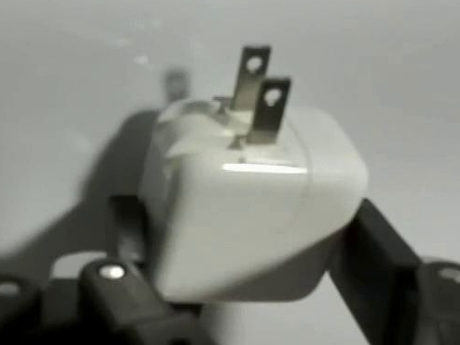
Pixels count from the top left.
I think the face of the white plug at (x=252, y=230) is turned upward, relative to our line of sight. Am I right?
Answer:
No
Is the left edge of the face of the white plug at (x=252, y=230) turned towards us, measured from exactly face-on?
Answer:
Yes
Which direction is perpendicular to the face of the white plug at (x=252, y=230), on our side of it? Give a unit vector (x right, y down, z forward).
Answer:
(0.27, 0.53, -0.81)
